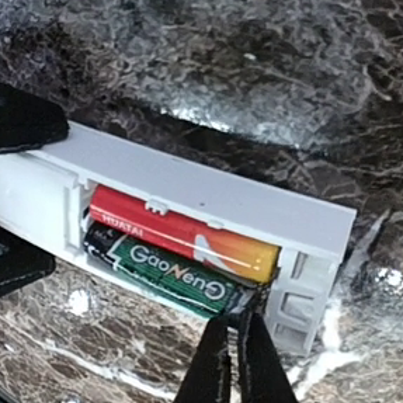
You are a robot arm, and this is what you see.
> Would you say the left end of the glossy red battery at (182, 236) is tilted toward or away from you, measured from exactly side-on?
Away
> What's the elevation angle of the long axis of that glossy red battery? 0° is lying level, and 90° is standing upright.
0°
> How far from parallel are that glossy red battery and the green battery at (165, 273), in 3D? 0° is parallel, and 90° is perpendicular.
4°
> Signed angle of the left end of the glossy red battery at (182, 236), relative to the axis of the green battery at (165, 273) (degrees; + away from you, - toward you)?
-2
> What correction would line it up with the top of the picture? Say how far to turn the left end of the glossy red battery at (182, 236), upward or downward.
Turn it down by 20°
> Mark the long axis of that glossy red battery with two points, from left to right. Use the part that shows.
(90, 200) and (275, 268)
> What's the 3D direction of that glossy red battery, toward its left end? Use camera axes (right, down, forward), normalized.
x=-0.91, y=-0.30, z=0.29
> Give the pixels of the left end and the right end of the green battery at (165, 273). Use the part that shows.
(85, 233) and (246, 309)
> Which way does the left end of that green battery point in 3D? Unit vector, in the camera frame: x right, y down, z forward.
x=-0.87, y=-0.35, z=0.33
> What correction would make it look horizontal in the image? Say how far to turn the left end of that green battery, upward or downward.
Turn it down by 25°
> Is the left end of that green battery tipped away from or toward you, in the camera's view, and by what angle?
Away by 21°
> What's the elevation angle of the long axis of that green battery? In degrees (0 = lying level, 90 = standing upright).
4°
